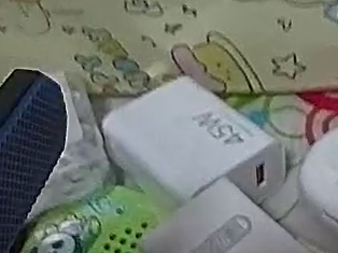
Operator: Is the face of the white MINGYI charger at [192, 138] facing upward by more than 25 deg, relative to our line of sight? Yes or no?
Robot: yes
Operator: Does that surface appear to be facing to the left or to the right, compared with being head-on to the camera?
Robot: left
